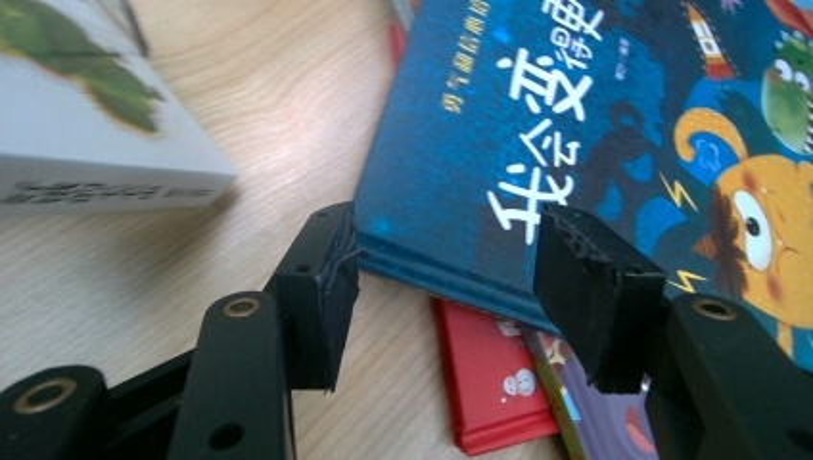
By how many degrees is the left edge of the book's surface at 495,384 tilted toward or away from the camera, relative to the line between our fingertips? toward the camera by 17°
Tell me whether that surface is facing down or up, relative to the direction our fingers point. up
